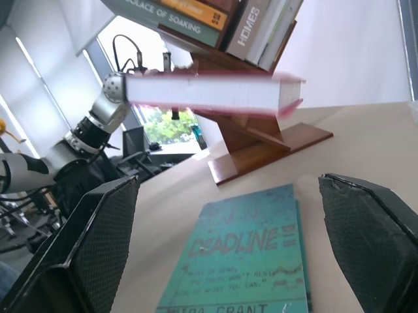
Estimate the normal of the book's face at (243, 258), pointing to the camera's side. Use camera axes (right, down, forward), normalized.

x=-0.43, y=-0.85, z=-0.32

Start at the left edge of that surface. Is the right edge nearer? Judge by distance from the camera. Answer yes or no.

yes

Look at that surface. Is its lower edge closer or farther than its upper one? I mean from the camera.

closer

